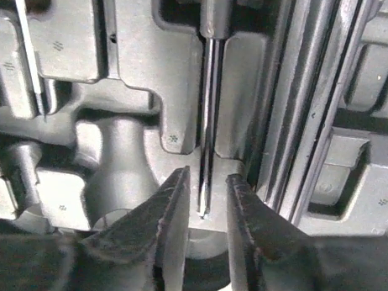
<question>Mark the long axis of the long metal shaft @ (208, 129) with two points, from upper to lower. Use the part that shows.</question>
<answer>(214, 39) and (203, 218)</answer>
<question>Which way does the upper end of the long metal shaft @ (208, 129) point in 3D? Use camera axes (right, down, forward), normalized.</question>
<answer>[0.03, -0.80, -0.61]</answer>
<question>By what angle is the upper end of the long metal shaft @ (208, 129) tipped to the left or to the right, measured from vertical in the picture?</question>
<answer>To the right by 3 degrees.</answer>
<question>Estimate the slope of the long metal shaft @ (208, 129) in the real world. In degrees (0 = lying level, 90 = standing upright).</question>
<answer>0 degrees.</answer>
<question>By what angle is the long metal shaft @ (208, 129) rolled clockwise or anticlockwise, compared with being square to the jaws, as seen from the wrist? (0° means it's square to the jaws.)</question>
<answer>Clockwise by 3 degrees.</answer>
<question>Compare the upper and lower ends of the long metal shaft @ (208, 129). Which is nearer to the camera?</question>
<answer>The upper end.</answer>
